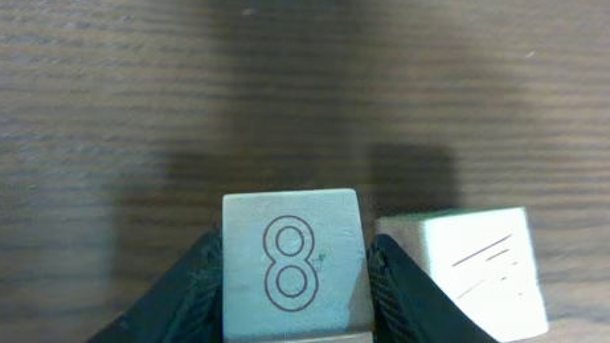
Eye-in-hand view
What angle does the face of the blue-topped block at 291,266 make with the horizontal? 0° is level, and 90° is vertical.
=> 16°
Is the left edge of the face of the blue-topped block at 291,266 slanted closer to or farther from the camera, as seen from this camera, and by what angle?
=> 6° closer
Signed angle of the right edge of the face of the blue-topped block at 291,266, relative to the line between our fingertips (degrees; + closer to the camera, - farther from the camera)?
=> -6
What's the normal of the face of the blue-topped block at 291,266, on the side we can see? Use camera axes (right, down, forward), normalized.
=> [0.13, -0.33, -0.94]
